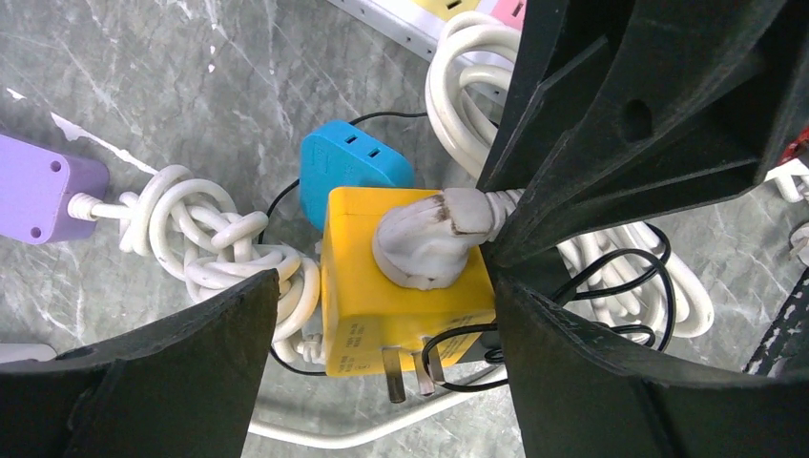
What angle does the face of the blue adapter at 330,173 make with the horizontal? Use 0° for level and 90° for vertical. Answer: 48°
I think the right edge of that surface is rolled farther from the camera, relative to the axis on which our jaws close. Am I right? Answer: no
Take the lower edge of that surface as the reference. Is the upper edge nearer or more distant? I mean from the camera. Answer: nearer
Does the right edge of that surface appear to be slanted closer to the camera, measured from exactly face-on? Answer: yes
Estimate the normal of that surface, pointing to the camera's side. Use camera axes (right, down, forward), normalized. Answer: [-0.51, 0.57, -0.64]
